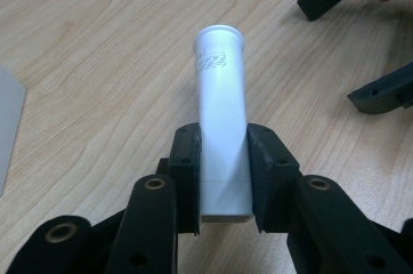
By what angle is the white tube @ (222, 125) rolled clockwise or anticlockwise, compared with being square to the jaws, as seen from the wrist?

2° anticlockwise

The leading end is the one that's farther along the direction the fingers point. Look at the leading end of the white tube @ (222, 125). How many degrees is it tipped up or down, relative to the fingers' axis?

60° up

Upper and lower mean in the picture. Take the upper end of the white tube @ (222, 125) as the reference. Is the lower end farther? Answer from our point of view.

No

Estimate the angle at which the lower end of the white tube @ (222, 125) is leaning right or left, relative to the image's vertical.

3° right

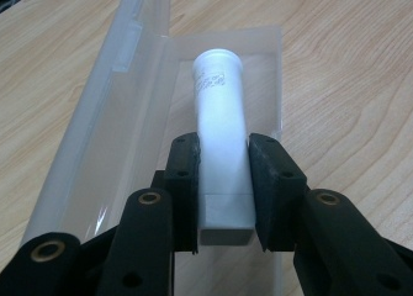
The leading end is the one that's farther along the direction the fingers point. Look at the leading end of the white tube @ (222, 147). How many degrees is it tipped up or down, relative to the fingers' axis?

43° up

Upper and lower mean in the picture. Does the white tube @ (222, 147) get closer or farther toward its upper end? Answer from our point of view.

Farther

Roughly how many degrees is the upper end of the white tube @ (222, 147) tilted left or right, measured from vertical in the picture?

4° left

